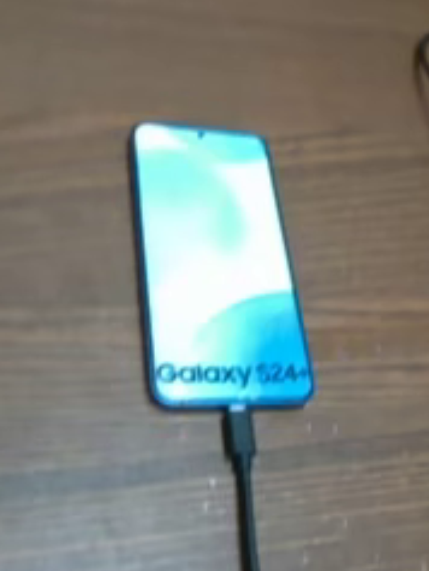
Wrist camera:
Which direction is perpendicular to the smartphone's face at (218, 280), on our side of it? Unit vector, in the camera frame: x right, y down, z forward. [0.27, -0.51, -0.81]
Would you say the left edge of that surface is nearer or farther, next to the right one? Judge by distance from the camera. nearer
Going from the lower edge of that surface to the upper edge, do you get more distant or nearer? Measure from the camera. more distant
